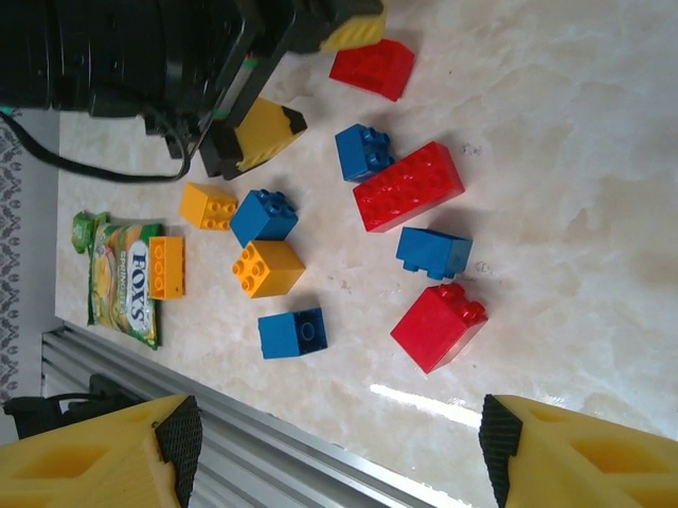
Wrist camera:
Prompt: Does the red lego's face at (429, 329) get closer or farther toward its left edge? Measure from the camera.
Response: Farther.

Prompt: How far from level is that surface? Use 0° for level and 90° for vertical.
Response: 0°.

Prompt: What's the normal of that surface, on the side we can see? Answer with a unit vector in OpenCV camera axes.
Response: x=-0.61, y=0.00, z=-0.79

